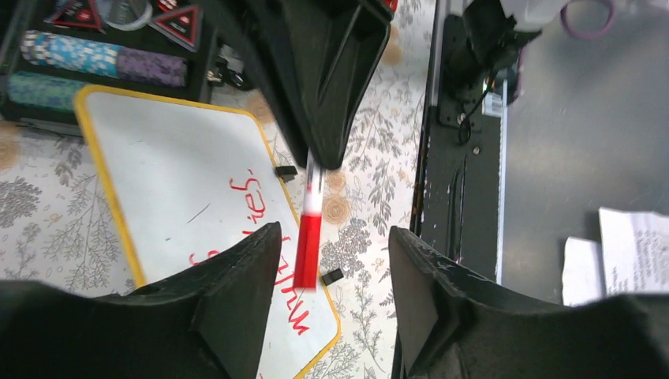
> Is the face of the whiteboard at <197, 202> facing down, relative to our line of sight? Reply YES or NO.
NO
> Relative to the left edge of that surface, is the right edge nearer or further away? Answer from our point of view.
Further away
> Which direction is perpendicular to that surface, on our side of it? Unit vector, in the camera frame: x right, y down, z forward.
(0.80, -0.40, -0.45)
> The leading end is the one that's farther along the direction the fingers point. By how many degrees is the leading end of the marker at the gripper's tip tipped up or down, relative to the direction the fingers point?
Up by 36 deg
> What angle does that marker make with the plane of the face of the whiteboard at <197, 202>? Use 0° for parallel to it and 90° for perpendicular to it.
25 deg
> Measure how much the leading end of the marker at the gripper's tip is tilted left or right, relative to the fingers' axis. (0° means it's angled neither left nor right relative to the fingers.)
Right by 6 deg
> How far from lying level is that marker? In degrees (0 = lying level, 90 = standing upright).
9 deg
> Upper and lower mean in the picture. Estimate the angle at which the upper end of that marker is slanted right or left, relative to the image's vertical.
Right by 5 deg
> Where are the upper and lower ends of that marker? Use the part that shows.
<317, 153> and <305, 288>
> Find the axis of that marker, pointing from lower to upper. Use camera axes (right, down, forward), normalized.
(0.09, -0.99, 0.08)
